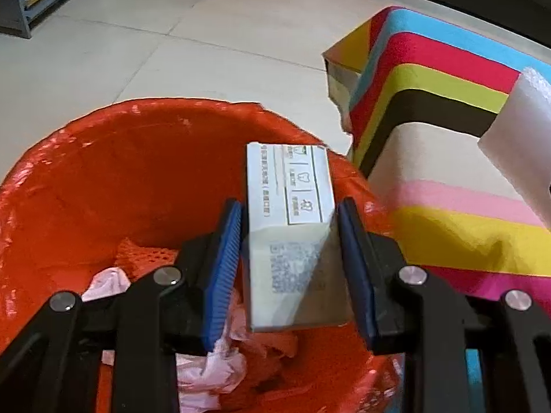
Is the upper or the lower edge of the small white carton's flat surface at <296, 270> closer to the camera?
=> lower
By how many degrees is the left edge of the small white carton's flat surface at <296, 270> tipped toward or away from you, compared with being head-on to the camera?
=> toward by 6 deg
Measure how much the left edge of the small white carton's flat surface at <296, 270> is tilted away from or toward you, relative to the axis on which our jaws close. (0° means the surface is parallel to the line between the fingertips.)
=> toward by 4 deg
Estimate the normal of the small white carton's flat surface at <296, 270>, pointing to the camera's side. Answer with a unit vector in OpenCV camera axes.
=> x=0.05, y=-0.37, z=-0.93
